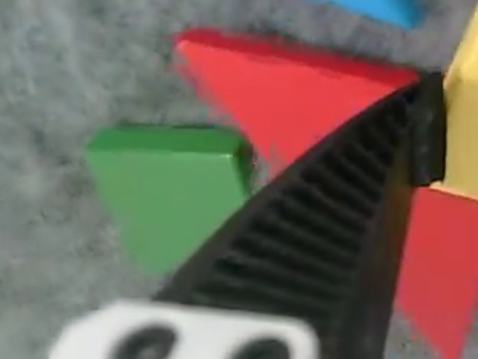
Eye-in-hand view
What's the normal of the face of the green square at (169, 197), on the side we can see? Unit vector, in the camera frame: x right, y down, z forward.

(-0.35, 0.71, -0.61)

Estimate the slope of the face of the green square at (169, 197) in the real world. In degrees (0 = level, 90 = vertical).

3°

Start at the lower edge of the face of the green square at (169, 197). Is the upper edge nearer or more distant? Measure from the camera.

Nearer

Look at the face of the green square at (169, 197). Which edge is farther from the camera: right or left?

Left

